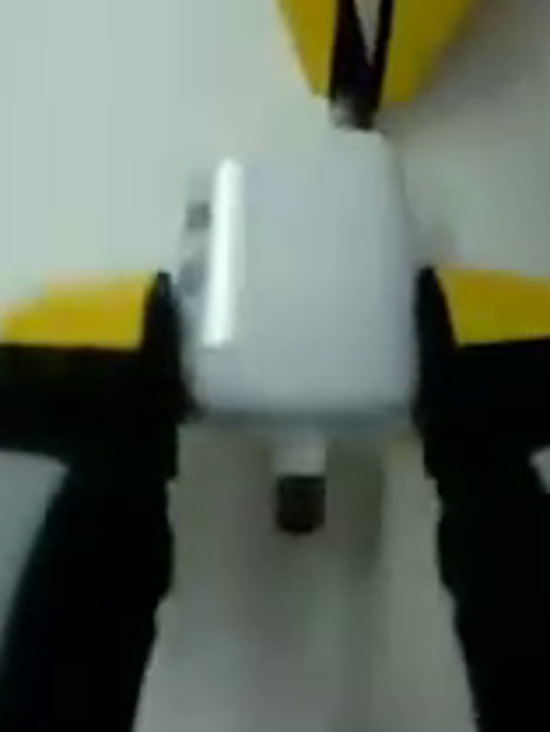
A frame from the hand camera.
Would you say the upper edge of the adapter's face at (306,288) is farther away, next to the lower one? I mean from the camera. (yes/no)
Yes.
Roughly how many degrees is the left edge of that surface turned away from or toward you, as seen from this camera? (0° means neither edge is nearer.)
3 deg toward me.
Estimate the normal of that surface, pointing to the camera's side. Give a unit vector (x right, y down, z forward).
x=0.01, y=-0.38, z=-0.93
